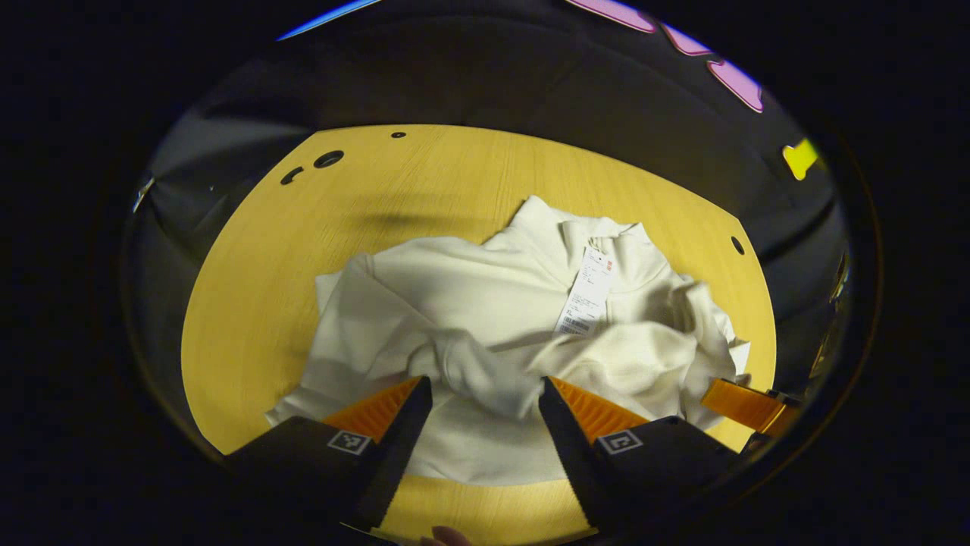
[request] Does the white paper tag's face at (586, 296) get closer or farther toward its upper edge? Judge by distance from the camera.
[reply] Farther.
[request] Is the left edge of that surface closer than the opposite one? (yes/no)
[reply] Yes.
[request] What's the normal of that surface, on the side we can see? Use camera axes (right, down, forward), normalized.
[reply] (0.13, -0.36, -0.92)
